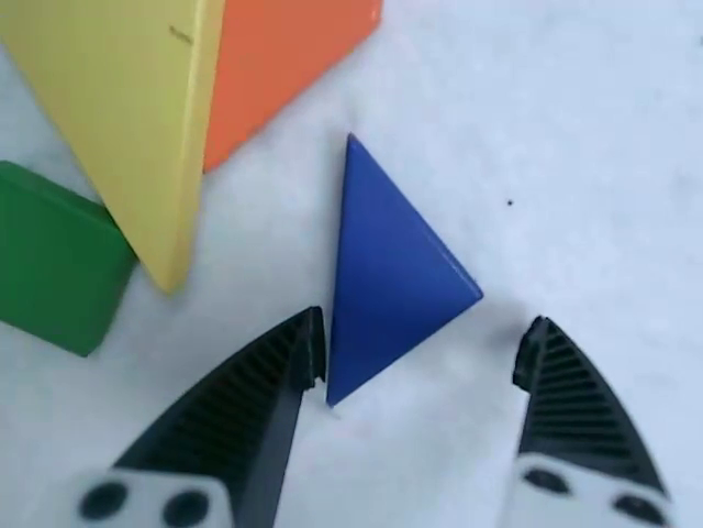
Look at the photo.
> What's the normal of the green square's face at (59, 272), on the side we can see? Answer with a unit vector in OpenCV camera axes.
[-0.08, 0.36, -0.93]
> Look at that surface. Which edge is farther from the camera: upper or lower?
Lower.
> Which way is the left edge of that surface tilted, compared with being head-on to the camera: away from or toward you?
Away.
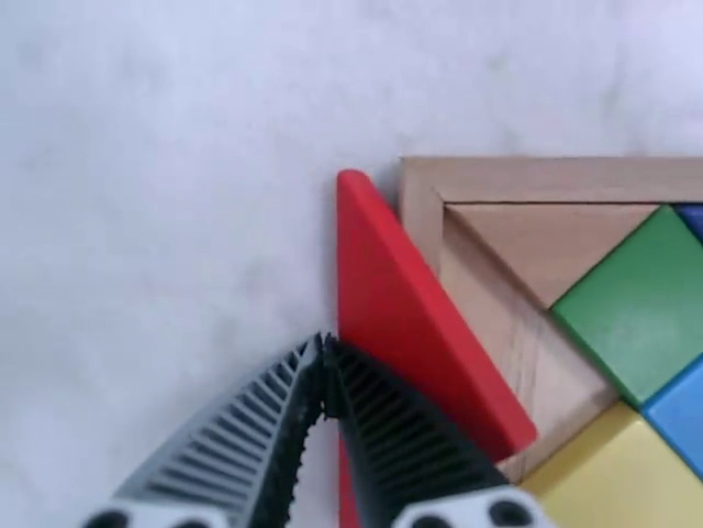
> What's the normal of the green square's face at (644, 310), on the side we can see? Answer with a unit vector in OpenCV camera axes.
[0.03, 0.22, -0.98]
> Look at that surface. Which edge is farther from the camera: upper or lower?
Lower.
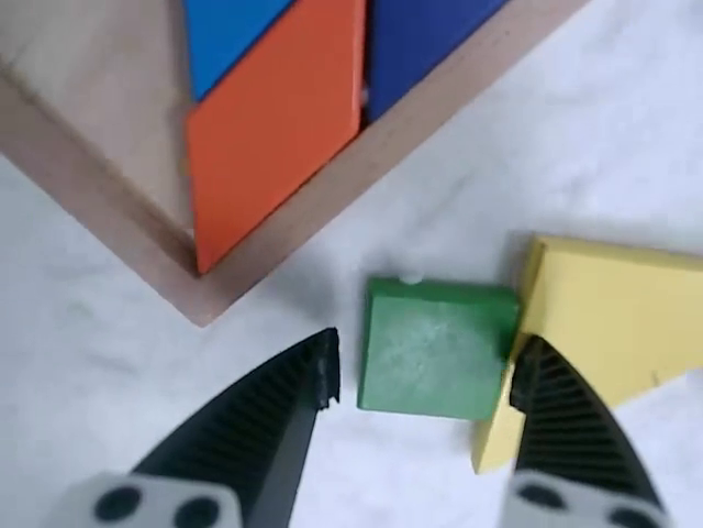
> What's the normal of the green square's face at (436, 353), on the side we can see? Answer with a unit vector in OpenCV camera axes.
[0.02, 0.46, -0.89]
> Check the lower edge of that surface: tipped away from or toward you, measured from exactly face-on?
Away.
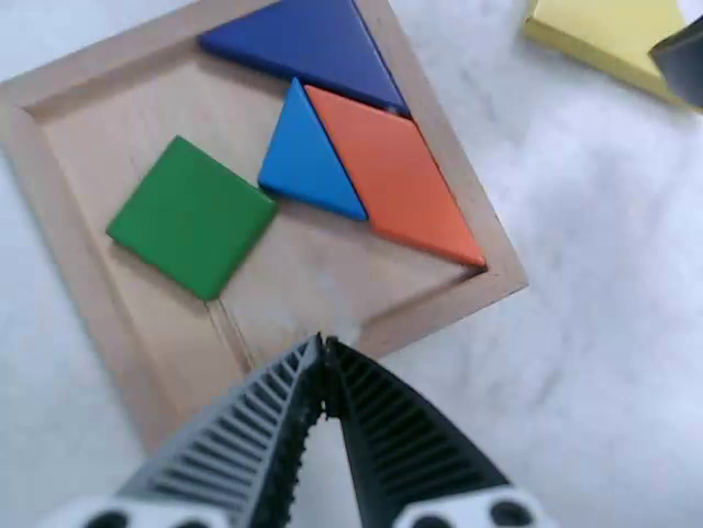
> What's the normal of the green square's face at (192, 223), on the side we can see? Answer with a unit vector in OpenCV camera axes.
[0.07, 0.01, -1.00]
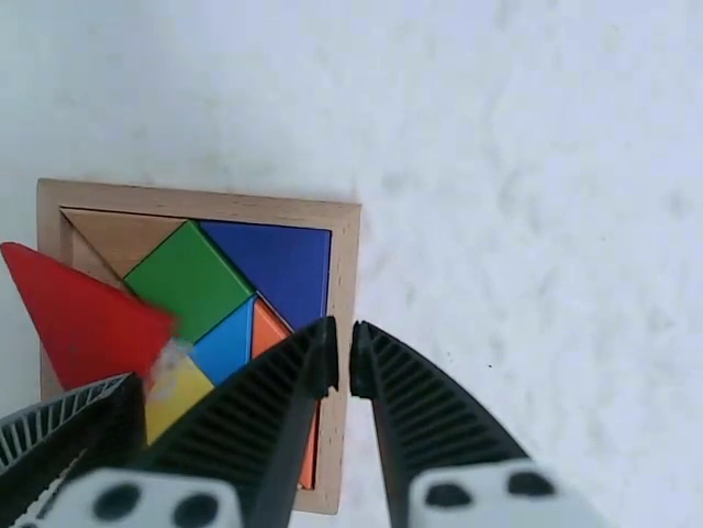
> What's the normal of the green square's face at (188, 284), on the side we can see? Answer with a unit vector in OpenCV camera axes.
[-0.10, 0.17, -0.98]
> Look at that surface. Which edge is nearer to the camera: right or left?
Right.
